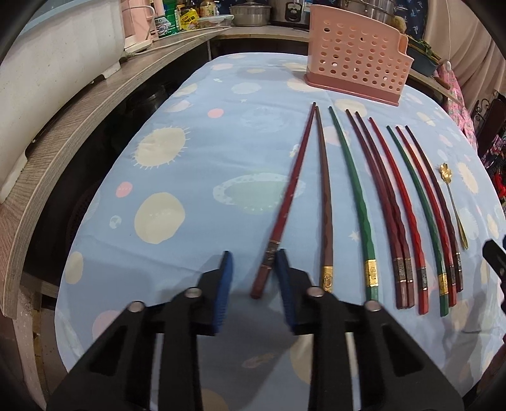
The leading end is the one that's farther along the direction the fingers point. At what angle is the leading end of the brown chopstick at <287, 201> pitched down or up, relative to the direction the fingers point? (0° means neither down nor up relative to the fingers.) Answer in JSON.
{"direction": "up", "degrees": 44}

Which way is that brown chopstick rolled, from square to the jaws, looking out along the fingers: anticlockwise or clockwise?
Clockwise.

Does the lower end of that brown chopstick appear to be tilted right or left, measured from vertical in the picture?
Left.

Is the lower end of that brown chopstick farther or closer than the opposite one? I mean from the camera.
Closer.

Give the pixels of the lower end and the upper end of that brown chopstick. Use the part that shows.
<254, 298> and <314, 102>

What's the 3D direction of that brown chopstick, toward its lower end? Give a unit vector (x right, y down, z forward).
(-0.34, 0.81, -0.48)

